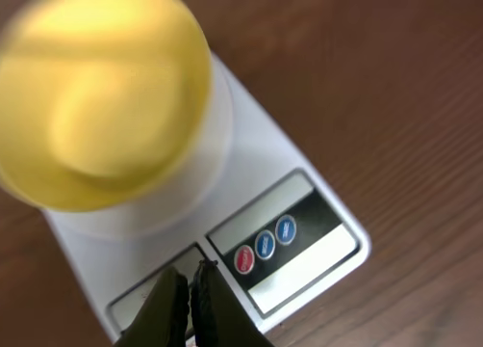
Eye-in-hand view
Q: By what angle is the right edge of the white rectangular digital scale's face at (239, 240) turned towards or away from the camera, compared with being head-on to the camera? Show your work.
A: Normal (right, down, forward): [0.01, -0.16, -0.99]
Result: 0 deg.
